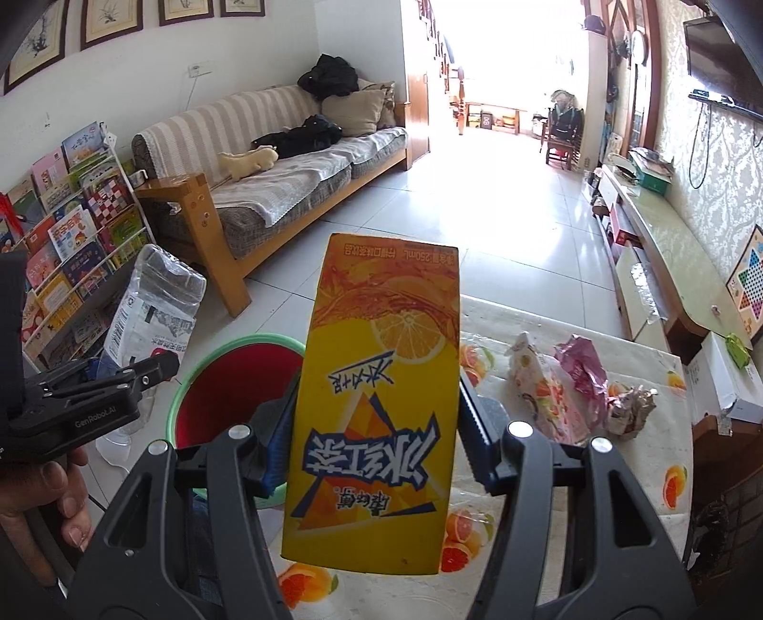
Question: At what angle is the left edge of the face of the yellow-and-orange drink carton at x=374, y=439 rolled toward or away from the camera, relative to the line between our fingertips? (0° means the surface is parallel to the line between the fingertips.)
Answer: 0°

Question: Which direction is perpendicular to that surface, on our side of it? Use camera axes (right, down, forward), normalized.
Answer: [0.02, -0.45, -0.89]

